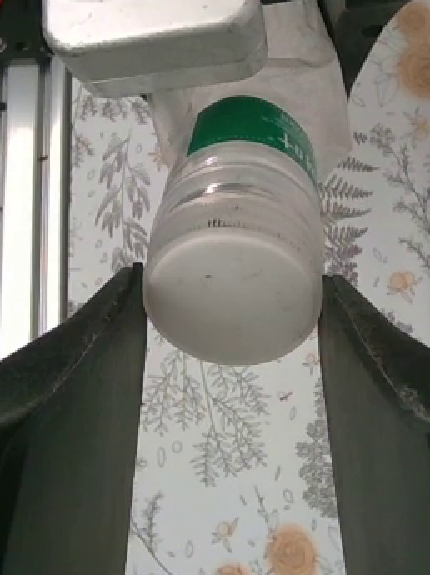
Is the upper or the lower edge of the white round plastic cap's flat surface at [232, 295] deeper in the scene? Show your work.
Normal (right, down, forward): (-0.07, 0.59, -0.80)
Result: lower
